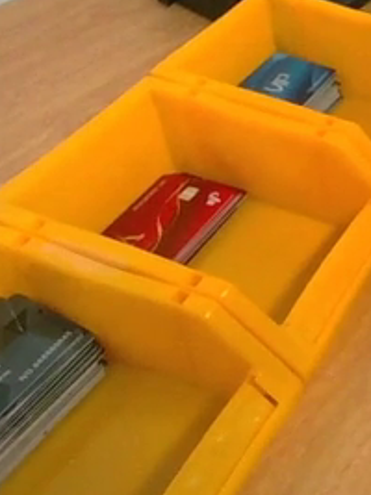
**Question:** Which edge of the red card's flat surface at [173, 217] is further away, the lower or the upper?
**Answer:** The upper edge

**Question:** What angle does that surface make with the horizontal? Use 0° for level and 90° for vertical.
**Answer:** 4°

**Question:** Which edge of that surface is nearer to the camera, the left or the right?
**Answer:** The right edge

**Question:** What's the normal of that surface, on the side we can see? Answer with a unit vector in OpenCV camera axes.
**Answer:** [-0.26, -0.64, -0.73]

